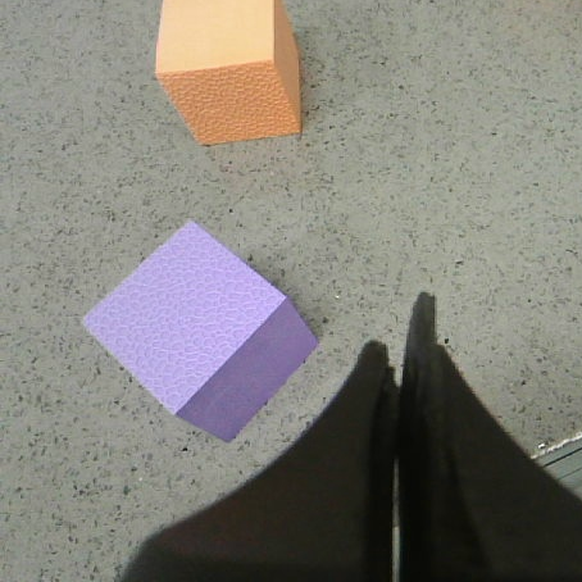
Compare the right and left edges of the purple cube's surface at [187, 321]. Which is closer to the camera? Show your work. Normal (right, down, forward): (-0.25, -0.39, -0.89)
Result: right
